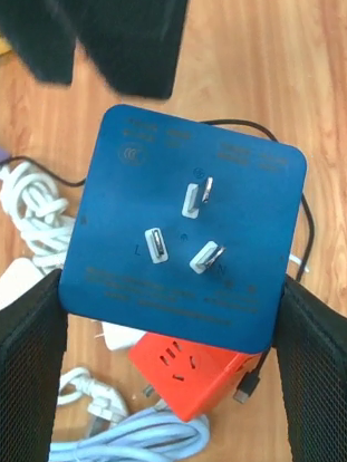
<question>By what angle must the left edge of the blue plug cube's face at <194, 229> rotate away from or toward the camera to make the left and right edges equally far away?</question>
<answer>Turn it 3° away from the camera</answer>
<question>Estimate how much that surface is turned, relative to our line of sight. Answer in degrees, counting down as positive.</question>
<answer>-6</answer>
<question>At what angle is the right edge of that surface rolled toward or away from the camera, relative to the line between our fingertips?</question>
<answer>2° away</answer>
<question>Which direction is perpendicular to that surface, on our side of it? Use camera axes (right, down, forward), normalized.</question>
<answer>[0.02, -0.10, -0.99]</answer>
